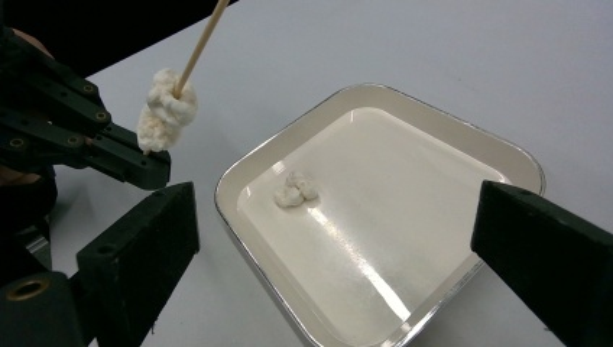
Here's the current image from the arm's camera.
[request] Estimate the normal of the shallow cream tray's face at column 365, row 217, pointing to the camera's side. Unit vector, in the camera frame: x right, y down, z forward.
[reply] [-0.24, -0.64, -0.73]
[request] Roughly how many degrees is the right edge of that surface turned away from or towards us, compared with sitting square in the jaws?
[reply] Towards by 14 degrees
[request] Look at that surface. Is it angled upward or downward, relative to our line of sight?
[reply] Up
